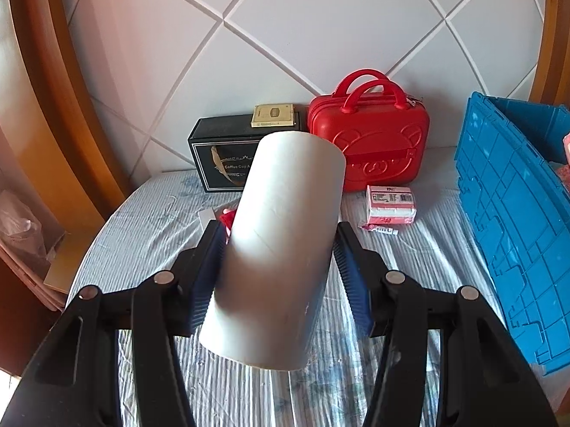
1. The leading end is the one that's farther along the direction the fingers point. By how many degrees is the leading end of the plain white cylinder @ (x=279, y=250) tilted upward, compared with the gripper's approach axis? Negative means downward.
45
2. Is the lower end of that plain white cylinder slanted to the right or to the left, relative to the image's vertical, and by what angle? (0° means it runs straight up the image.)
left by 15°
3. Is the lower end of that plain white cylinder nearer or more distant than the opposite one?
nearer
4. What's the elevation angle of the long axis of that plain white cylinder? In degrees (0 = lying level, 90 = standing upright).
21°
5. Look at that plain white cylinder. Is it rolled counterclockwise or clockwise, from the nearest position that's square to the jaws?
CW
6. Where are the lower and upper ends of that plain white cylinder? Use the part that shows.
(x=247, y=364) and (x=307, y=133)
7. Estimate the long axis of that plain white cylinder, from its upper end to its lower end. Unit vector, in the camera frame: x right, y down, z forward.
(-0.23, 0.92, -0.30)
